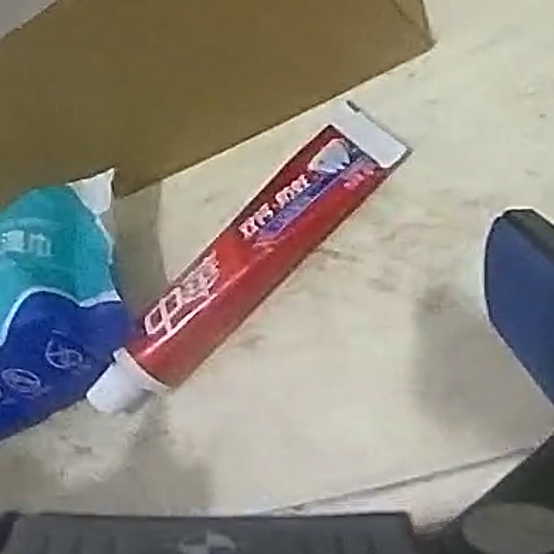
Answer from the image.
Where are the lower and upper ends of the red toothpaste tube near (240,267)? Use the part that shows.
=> (98,411) and (377,119)
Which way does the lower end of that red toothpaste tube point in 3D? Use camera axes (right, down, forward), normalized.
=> x=-0.68, y=0.72, z=0.12
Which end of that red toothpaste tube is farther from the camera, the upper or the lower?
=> the lower end
